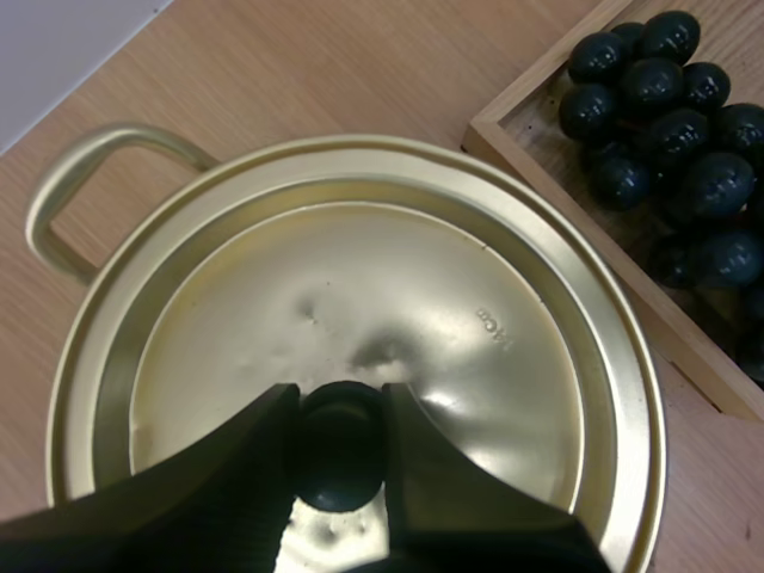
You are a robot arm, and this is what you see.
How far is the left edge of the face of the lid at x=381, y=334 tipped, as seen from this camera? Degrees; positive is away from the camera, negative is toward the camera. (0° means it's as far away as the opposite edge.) 5
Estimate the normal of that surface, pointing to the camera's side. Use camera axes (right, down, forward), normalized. x=-0.08, y=-0.07, z=-0.99
